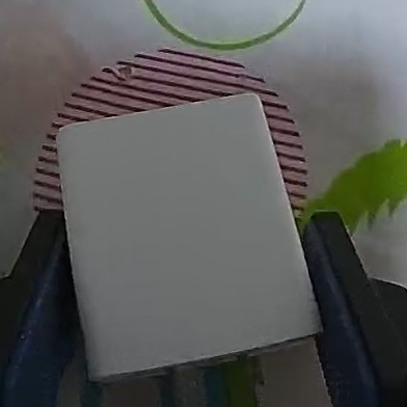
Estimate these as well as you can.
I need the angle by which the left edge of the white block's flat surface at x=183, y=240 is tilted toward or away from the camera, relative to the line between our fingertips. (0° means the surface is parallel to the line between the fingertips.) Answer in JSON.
{"direction": "away", "degrees": 2}
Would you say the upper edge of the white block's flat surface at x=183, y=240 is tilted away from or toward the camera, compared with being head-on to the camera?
away
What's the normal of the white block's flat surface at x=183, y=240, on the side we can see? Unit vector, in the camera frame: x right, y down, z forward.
x=-0.01, y=-0.34, z=-0.94
